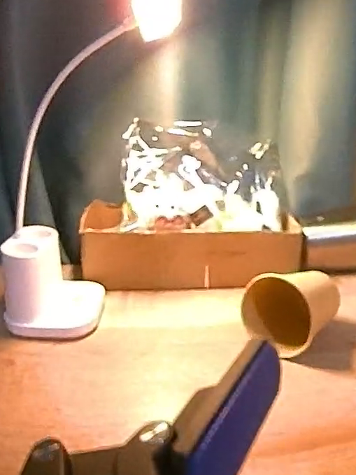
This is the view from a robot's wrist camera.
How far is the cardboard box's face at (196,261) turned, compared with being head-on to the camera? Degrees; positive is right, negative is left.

7

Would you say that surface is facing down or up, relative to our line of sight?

Down.

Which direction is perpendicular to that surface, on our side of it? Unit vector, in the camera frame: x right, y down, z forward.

x=0.07, y=0.37, z=-0.93

